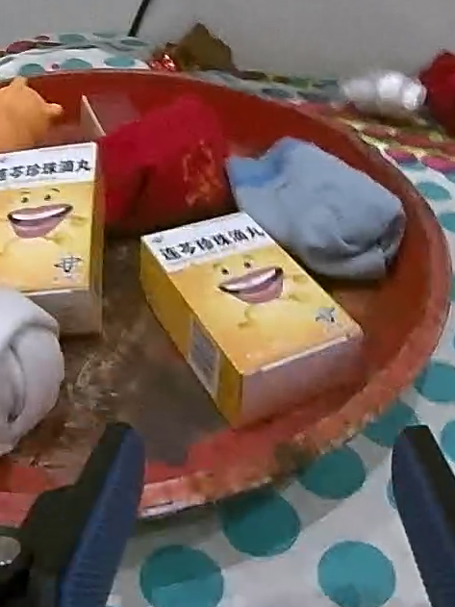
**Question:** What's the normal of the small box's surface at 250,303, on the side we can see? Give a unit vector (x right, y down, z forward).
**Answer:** (0.06, -0.74, -0.66)

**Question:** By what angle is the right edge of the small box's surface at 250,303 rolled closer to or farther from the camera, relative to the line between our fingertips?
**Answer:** Farther from the camera by 5 degrees.

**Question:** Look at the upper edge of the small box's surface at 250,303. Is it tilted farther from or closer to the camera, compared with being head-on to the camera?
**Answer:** Farther from the camera.

